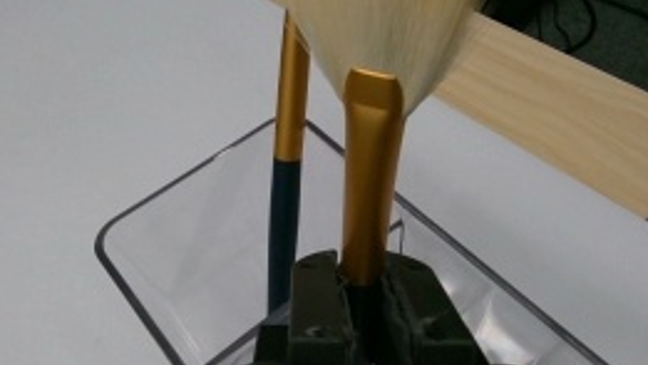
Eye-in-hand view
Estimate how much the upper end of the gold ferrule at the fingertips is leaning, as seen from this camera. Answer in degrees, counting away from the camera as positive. -19
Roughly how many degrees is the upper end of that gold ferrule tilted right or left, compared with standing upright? Right by 5 degrees
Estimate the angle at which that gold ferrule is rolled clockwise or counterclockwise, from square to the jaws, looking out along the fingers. 0 degrees
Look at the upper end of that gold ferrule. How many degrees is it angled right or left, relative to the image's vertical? Right by 4 degrees
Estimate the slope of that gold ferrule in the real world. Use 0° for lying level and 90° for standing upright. 59 degrees
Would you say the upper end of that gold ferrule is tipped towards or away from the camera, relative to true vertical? Away
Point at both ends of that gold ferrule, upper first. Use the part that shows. [378, 70] and [364, 285]
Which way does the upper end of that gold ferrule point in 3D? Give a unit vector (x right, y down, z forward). x=0.02, y=-0.95, z=-0.32
